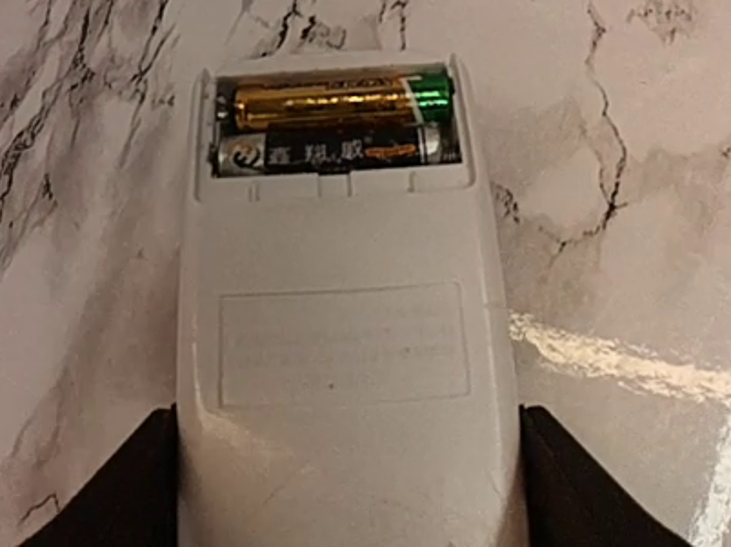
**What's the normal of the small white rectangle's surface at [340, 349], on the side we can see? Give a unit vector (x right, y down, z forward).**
[-0.03, -0.32, -0.95]

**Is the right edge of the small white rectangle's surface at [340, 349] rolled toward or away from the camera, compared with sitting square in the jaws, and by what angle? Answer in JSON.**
{"direction": "toward", "degrees": 2}

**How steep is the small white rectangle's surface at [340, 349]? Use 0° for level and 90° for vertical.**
13°.

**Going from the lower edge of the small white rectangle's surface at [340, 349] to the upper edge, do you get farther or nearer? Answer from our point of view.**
Farther.

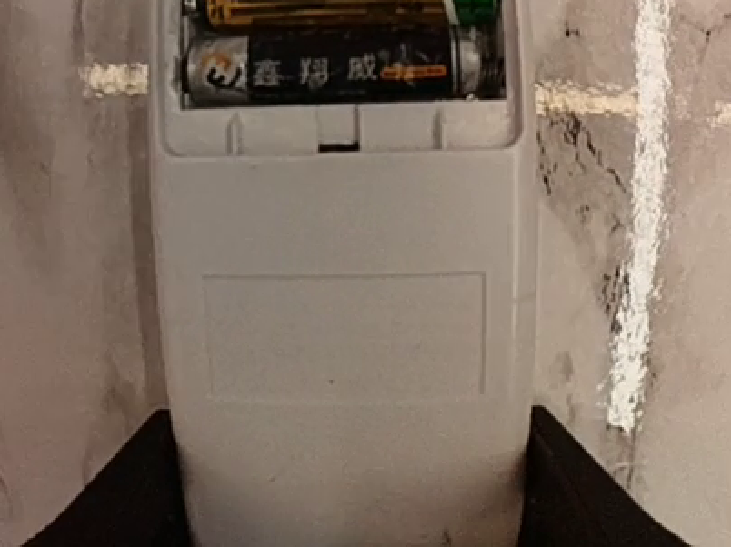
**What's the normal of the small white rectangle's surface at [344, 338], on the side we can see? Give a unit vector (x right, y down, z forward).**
[-0.02, 0.22, -0.98]

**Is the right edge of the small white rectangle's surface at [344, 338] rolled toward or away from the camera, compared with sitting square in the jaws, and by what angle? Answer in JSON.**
{"direction": "toward", "degrees": 2}

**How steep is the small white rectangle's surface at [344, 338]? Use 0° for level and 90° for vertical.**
1°.

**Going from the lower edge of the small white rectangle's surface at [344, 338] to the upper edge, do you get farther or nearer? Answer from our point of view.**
Nearer.

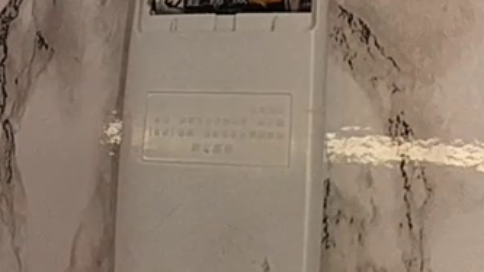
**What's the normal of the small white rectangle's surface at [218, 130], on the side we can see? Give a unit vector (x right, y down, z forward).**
[-0.20, -0.13, -0.97]

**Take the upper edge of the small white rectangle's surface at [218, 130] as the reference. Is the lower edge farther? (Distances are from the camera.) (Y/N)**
N

